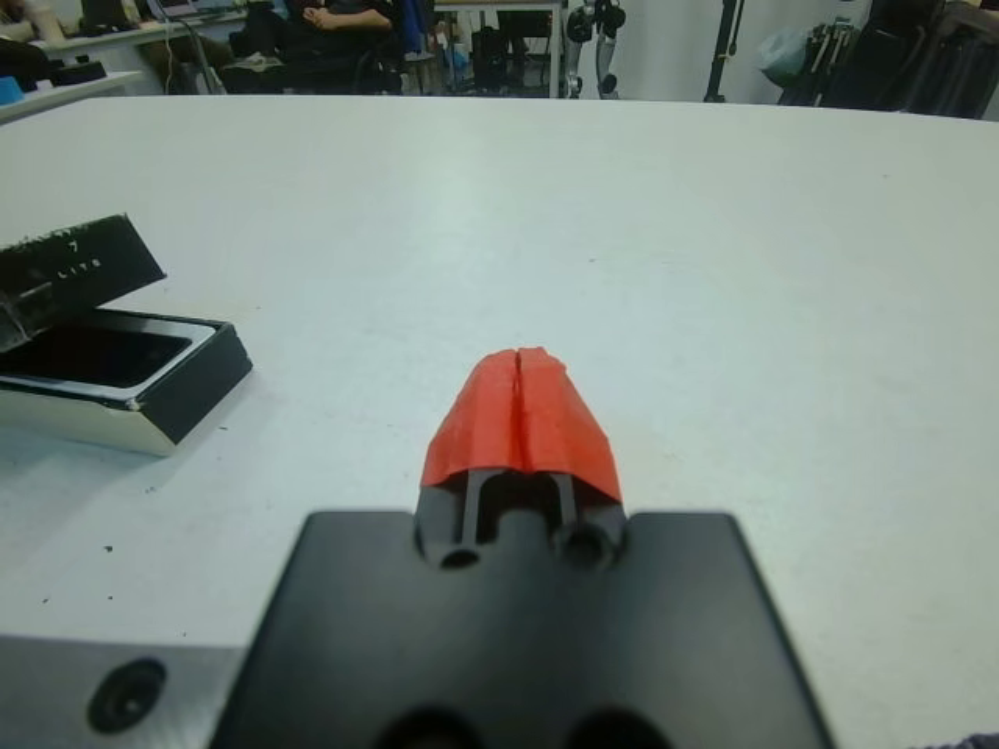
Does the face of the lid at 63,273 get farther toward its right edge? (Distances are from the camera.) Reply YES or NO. YES
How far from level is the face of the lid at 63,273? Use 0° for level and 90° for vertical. 81°
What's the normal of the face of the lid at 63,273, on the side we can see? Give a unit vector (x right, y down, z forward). (0.92, 0.05, -0.38)
